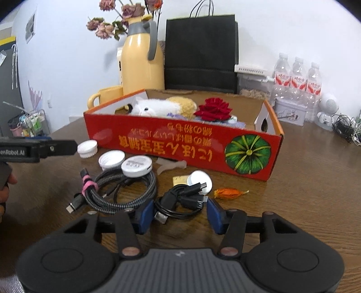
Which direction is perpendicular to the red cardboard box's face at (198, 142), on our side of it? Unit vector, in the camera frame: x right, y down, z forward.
(-0.36, 0.48, -0.80)

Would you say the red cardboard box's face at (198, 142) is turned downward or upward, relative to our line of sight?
down

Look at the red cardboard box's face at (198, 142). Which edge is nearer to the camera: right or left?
right

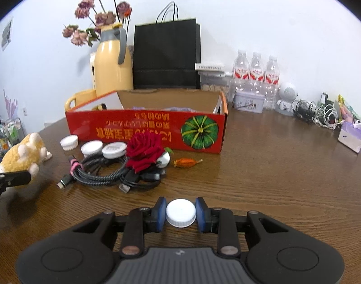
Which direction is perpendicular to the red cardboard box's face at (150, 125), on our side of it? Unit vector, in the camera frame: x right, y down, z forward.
(-0.19, 0.47, -0.86)

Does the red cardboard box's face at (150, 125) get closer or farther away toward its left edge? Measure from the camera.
farther away

